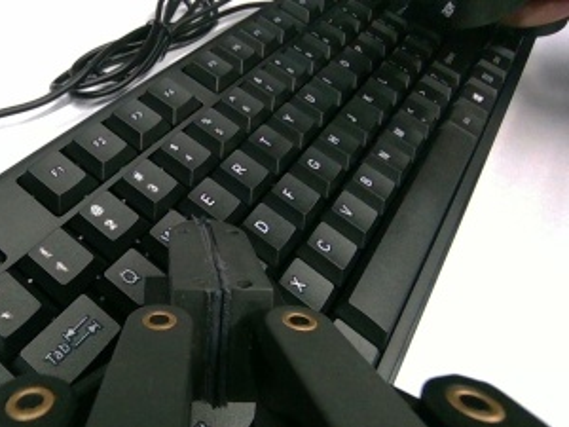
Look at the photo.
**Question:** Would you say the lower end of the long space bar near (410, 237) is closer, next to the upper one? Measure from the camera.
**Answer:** Yep.

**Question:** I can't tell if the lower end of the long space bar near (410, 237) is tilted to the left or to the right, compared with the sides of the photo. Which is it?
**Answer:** Left.

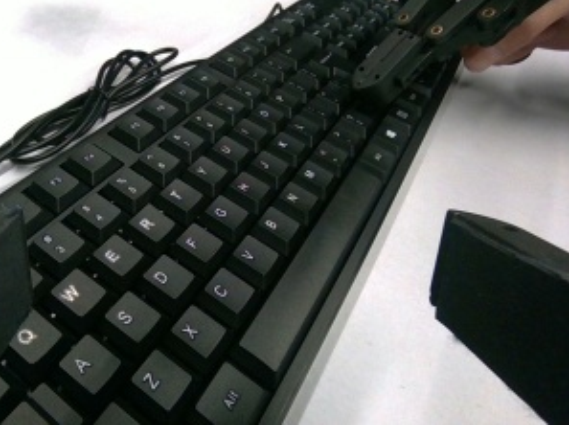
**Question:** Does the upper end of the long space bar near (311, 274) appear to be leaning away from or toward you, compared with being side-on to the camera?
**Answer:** Away.

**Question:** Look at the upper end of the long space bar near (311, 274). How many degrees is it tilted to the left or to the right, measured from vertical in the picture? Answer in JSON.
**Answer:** {"direction": "right", "degrees": 30}

